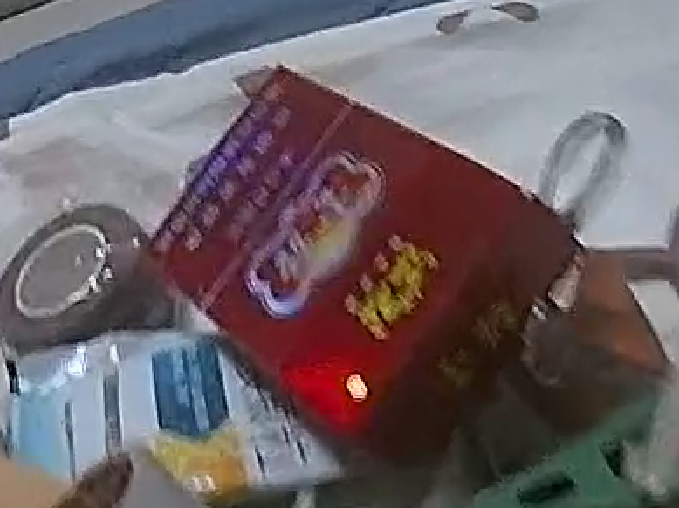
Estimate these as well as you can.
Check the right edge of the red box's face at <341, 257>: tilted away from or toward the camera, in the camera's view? Toward the camera.
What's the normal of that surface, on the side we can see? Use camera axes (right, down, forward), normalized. [-0.58, -0.43, -0.69]
